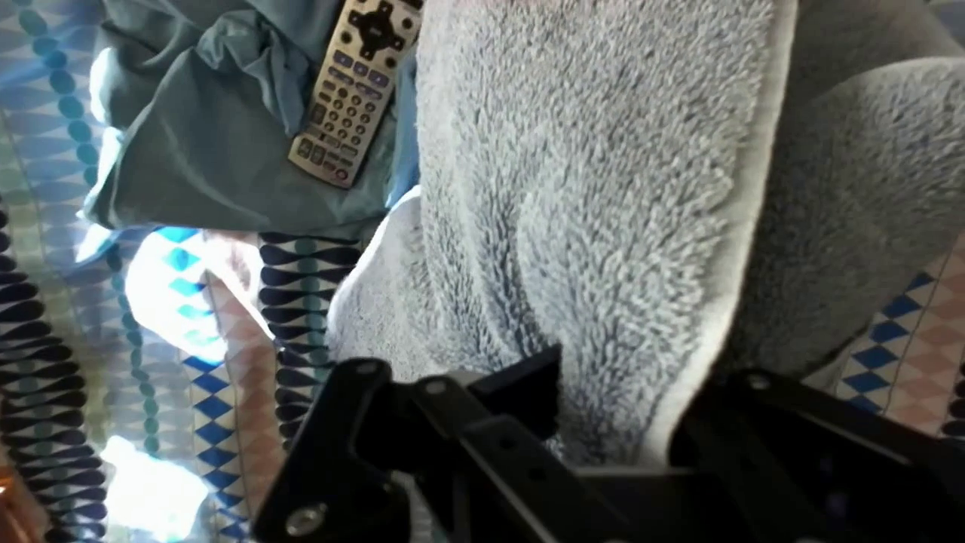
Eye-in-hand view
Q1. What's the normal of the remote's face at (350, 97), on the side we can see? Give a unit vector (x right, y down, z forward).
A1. [0.00, 0.39, -0.92]

